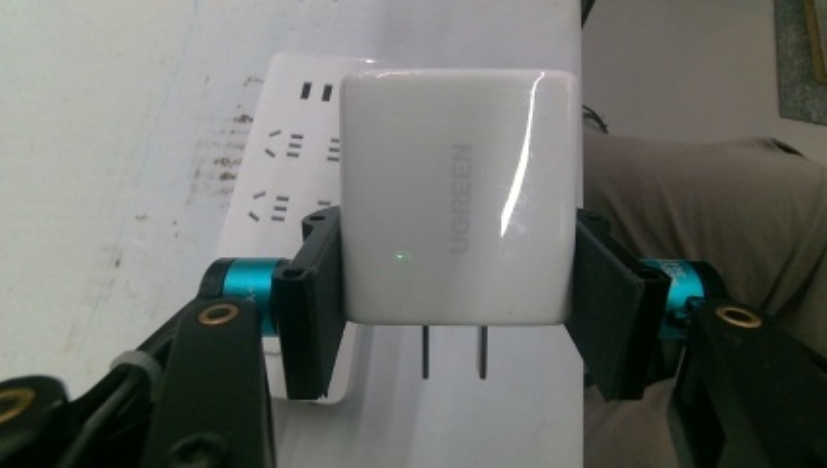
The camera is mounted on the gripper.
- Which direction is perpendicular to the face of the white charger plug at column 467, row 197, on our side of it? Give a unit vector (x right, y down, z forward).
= [-0.02, 0.12, -0.99]
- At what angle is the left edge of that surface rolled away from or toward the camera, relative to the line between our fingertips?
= 1 degree away
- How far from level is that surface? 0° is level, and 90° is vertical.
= 25 degrees
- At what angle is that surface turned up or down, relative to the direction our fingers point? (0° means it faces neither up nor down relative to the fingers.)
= 11 degrees up
